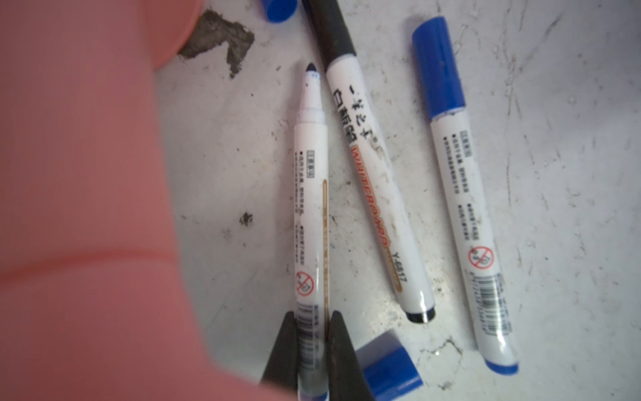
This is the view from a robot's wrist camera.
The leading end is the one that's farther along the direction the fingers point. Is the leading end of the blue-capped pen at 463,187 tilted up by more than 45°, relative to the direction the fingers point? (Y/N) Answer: Y
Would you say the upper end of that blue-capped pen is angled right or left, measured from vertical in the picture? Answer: left
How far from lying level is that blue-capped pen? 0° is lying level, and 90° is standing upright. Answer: 1°
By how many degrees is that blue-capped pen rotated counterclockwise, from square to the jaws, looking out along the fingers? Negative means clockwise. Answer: 15
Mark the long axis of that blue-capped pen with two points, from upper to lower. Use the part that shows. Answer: 428,20 and 502,375
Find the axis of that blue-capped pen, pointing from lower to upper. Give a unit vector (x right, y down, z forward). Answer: (-0.24, -0.97, -0.05)
